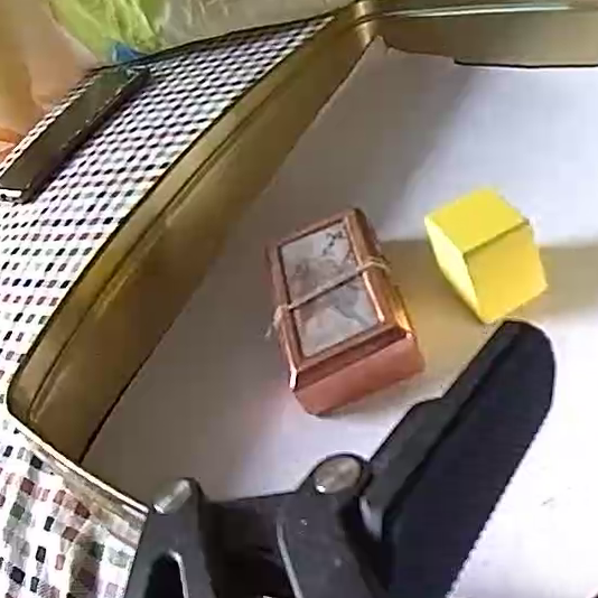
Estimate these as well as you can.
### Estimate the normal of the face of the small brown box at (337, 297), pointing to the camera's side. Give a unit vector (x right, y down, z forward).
[-0.41, -0.71, -0.58]

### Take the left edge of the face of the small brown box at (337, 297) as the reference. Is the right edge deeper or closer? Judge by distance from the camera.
closer

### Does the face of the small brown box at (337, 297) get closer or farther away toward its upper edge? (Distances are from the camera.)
farther away

